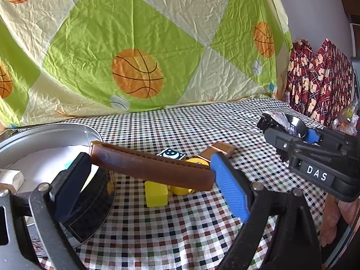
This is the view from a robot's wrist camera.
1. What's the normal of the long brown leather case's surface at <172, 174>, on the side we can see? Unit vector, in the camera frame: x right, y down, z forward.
[0.05, -0.05, -1.00]
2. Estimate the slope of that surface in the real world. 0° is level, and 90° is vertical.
58 deg.
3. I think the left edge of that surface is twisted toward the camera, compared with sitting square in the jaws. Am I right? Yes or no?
No.
